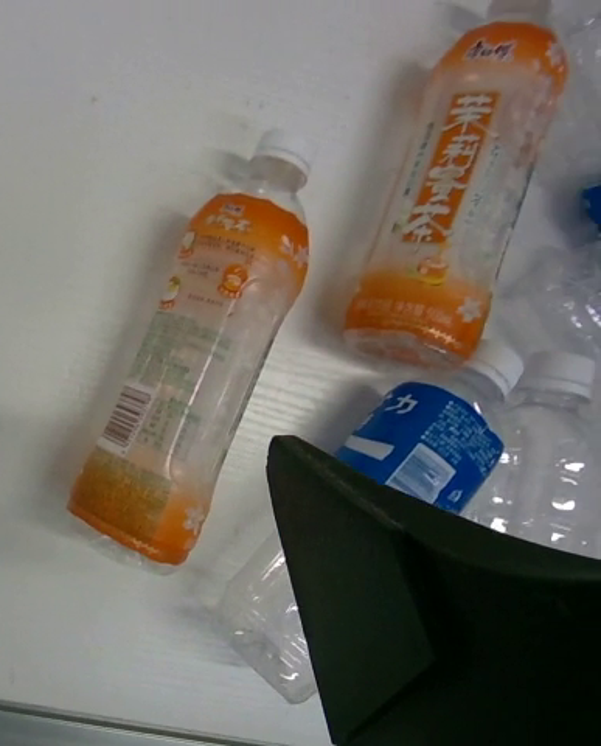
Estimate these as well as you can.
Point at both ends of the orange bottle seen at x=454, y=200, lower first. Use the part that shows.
x=398, y=362 and x=525, y=0
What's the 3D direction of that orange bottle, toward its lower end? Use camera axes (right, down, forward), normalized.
[-0.32, 0.92, -0.23]
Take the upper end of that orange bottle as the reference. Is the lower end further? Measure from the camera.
Nope
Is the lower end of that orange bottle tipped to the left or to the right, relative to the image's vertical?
To the left
